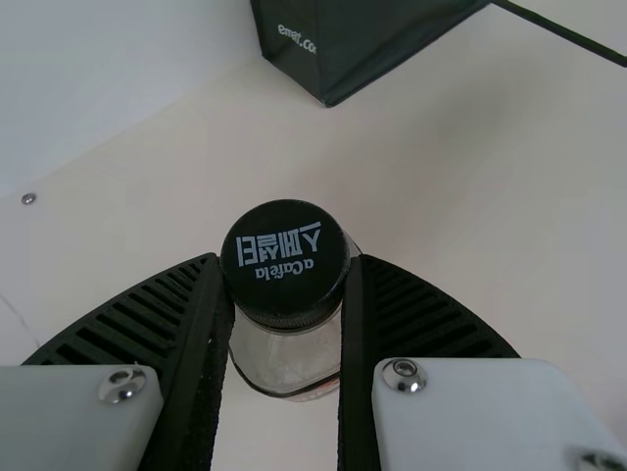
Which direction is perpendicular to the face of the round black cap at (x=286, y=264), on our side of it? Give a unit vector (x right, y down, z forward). x=-0.04, y=-0.48, z=-0.88
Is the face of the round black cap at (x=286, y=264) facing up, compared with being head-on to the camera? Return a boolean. true
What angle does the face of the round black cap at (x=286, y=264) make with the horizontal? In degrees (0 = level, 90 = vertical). 3°
